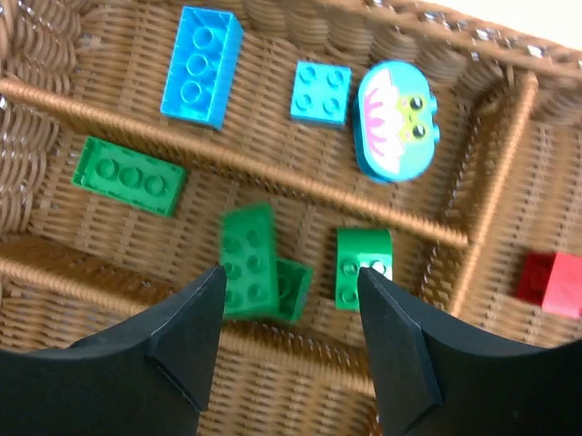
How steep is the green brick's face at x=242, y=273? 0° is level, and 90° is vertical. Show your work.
Normal (right, down, forward): (-0.18, -0.23, -0.96)
Up: (-0.05, -0.01, -1.00)
Result: 15 degrees.

